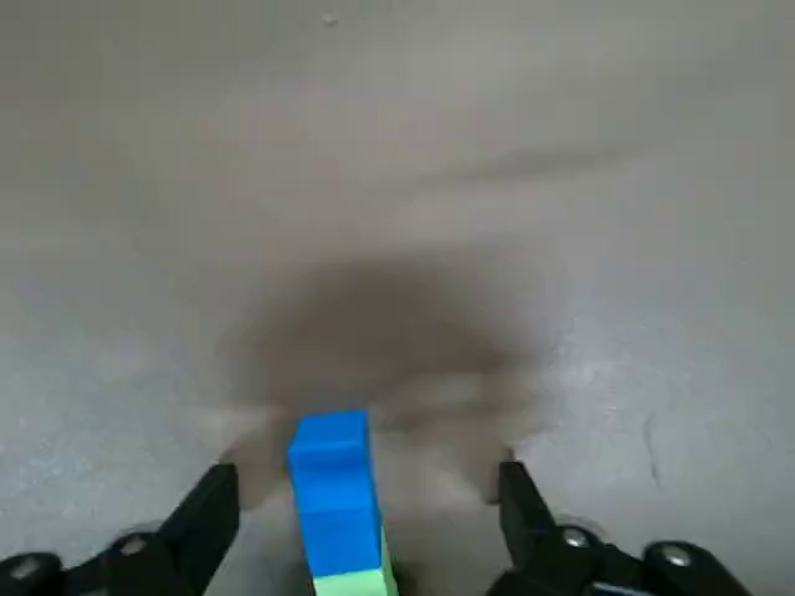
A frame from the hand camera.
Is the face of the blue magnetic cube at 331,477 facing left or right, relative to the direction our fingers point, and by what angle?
2 deg right
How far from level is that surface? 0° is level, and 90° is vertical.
16 deg
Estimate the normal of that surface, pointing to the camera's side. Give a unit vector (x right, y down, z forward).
x=0.02, y=-0.07, z=-1.00
